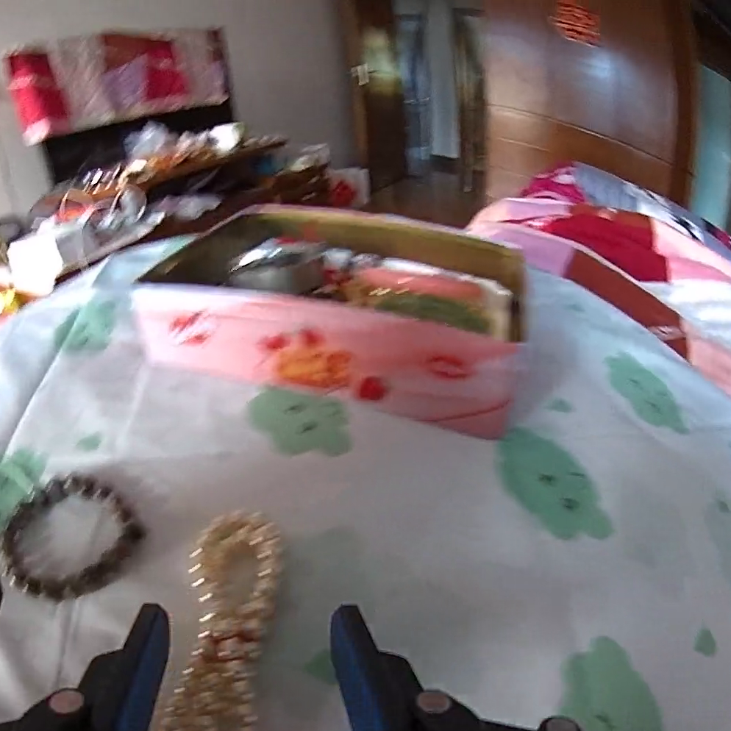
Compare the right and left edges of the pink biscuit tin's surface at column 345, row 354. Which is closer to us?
the right edge
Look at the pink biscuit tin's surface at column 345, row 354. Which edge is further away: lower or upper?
the lower edge
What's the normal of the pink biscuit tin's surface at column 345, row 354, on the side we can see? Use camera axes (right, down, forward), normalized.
x=-0.27, y=0.48, z=-0.83
